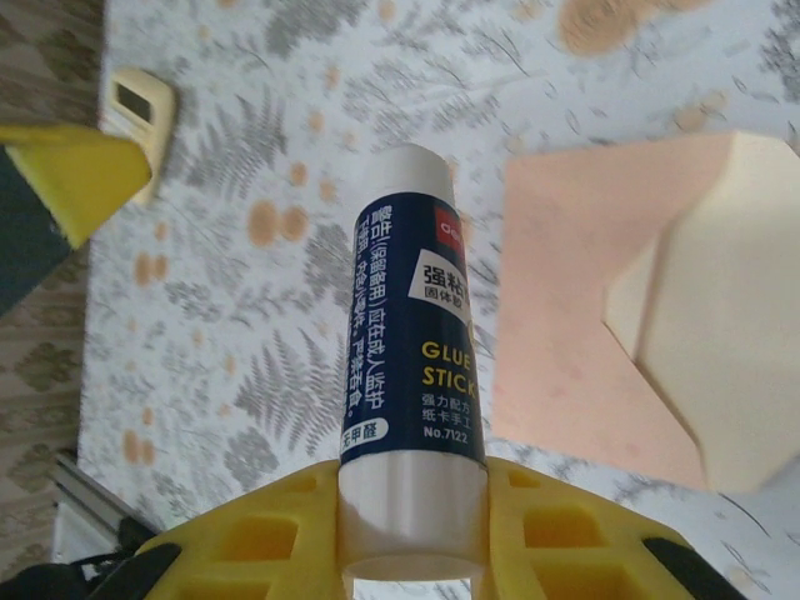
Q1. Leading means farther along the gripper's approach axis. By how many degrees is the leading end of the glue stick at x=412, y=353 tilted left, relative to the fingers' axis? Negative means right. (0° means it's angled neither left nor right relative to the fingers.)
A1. -1

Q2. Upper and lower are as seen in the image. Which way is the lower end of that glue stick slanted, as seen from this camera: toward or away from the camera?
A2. Toward

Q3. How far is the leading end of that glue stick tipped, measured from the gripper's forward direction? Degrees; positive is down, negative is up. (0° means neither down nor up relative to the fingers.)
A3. -33

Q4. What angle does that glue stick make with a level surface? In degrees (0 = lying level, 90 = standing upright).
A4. 23°

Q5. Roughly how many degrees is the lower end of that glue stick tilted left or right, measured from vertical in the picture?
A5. 1° right

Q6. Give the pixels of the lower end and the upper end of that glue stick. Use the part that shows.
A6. x=414, y=580 and x=409, y=145

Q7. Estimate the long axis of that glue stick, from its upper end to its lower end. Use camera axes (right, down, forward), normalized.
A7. [0.00, 0.85, -0.52]

